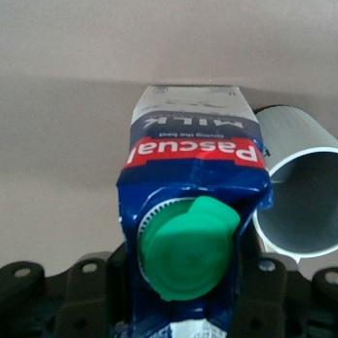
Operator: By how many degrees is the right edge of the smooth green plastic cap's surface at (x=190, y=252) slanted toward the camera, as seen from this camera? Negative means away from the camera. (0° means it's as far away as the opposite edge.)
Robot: -8
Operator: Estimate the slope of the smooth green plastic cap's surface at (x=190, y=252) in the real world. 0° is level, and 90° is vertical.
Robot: 19°.
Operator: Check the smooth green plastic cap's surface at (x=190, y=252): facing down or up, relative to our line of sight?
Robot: Down.
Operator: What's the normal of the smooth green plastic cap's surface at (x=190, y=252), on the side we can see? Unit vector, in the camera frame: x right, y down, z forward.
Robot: [0.07, 0.14, -0.99]
